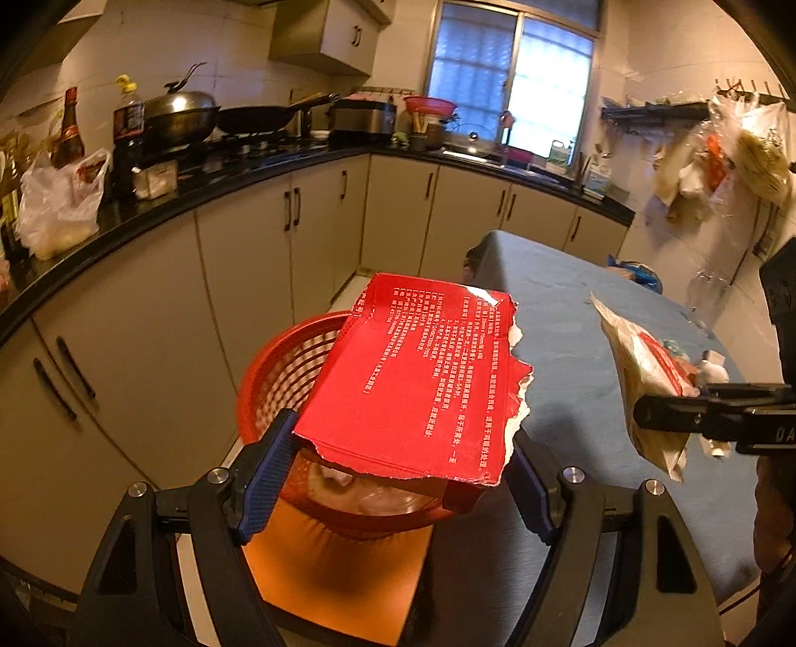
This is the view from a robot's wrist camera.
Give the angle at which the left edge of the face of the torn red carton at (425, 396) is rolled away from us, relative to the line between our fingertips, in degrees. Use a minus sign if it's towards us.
4
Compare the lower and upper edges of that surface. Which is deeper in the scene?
upper
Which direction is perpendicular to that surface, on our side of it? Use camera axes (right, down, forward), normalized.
[-0.05, -0.78, -0.63]
